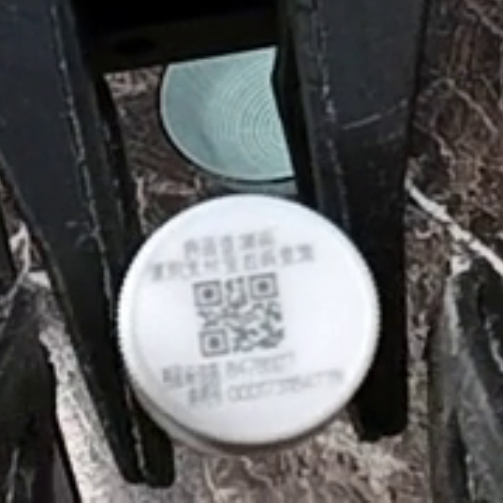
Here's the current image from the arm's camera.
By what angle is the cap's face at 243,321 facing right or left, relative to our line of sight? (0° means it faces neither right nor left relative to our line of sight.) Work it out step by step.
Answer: Normal (right, down, forward): [0.00, -0.13, -0.99]
Result: 0 degrees
